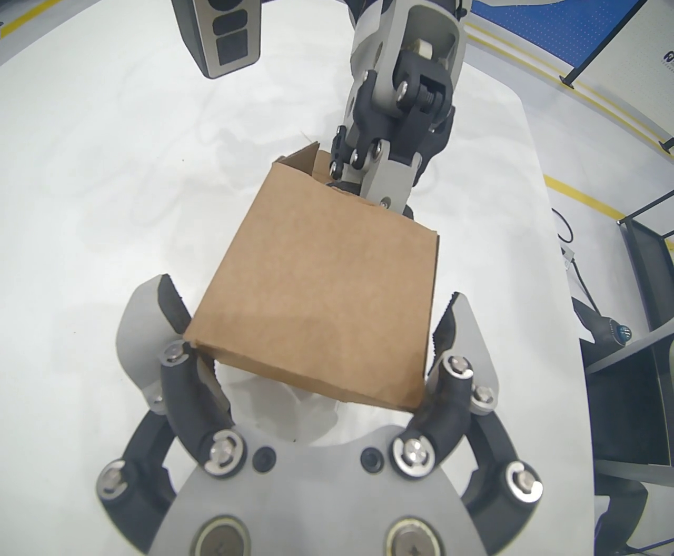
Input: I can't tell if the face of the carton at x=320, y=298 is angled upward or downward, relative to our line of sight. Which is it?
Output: up
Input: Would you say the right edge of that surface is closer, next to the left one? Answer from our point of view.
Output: no
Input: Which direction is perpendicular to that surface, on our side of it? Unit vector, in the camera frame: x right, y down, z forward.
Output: (0.30, -0.40, -0.86)
